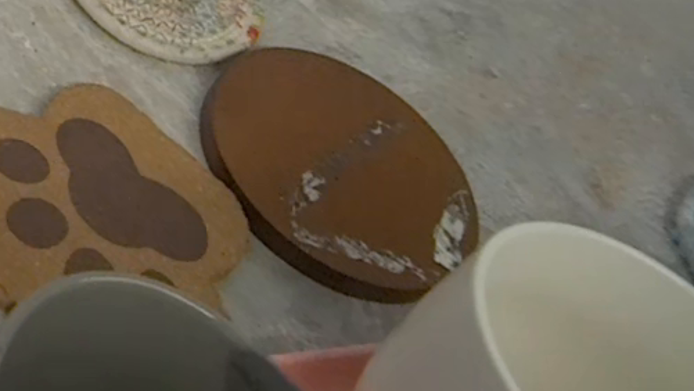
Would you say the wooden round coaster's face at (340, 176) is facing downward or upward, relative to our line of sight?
up

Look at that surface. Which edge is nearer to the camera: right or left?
left

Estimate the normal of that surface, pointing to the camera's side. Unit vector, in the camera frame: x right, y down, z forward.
x=0.47, y=-0.53, z=-0.71

